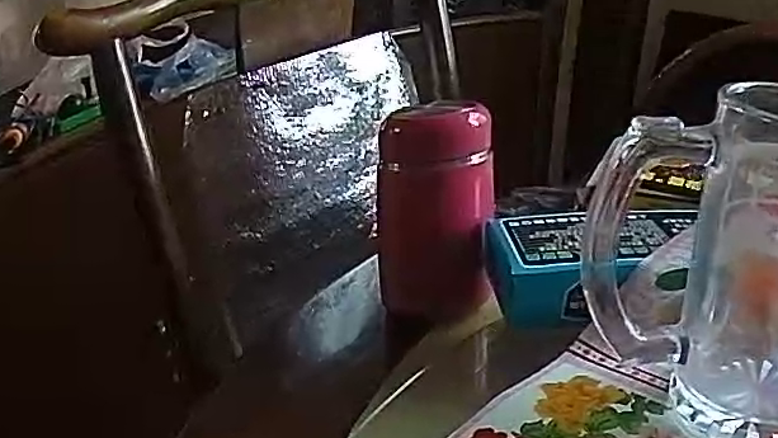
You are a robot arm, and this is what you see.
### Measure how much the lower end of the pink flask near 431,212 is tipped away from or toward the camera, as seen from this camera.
11 degrees away from the camera

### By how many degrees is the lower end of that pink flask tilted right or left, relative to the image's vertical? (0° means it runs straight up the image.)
0 degrees

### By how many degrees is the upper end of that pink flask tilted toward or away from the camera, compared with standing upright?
9 degrees away from the camera

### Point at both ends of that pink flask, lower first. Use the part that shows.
434,325 and 433,101

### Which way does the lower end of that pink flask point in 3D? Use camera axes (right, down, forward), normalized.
[0.09, 0.98, 0.19]

